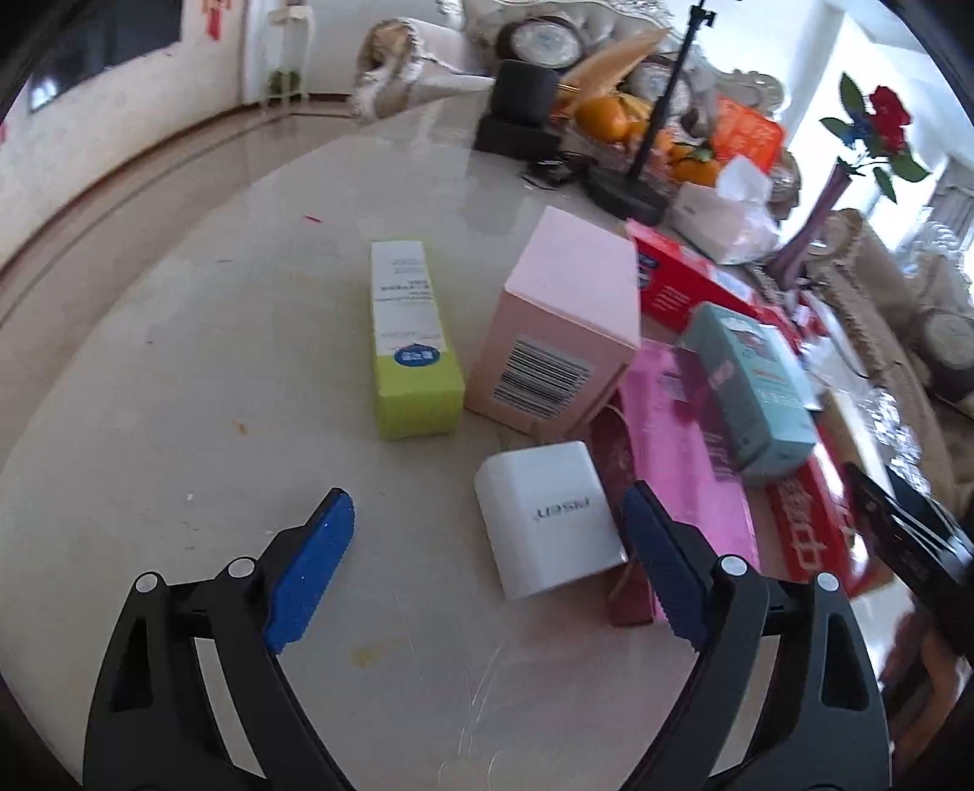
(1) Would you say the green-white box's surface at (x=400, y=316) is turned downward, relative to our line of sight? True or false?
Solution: false
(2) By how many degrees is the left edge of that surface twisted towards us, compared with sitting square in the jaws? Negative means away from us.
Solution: 9
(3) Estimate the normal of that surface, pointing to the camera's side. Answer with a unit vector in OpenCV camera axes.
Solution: x=0.16, y=-0.58, z=-0.80
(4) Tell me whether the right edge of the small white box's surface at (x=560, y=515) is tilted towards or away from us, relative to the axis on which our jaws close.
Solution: away from us
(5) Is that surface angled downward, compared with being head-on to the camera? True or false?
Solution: false
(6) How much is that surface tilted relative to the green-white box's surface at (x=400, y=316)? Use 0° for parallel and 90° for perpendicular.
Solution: 2°
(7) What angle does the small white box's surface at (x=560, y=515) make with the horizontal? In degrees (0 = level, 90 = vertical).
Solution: 1°
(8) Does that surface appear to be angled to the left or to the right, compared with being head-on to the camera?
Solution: to the right
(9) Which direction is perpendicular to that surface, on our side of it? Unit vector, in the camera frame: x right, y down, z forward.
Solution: x=0.20, y=-0.59, z=-0.78
